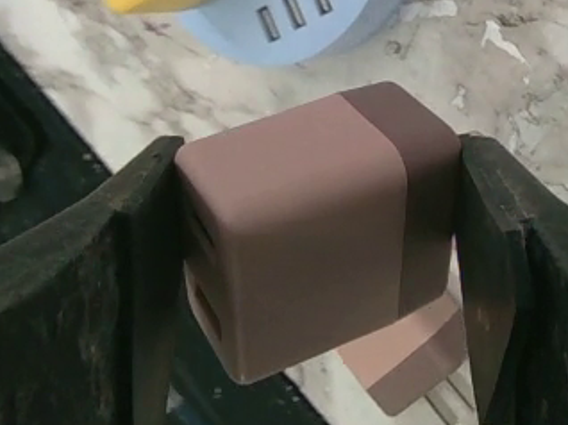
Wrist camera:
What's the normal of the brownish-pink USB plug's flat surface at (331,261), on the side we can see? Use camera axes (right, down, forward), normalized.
(0.35, 0.58, -0.74)

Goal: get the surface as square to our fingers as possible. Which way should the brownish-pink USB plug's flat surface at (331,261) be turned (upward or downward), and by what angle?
turn it down by 22 degrees

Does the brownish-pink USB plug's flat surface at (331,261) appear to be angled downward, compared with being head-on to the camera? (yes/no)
yes

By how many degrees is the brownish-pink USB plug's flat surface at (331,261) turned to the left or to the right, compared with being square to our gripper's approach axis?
right by 26 degrees

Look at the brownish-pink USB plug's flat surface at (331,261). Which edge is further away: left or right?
right

